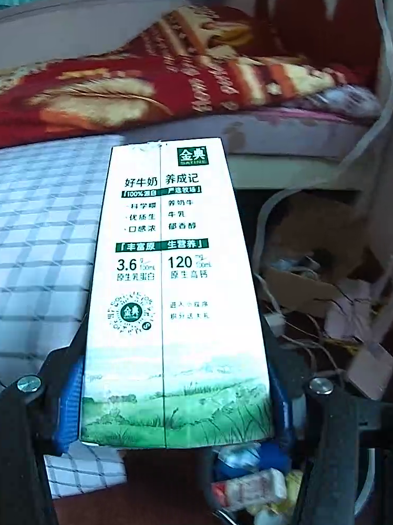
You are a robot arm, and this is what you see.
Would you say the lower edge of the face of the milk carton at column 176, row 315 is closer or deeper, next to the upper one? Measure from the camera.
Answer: Closer.
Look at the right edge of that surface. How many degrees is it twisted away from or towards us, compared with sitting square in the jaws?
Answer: 4 degrees towards.
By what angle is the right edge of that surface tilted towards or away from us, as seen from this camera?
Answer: 3 degrees towards.
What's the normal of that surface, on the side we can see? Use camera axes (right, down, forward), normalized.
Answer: (0.00, -0.55, -0.84)
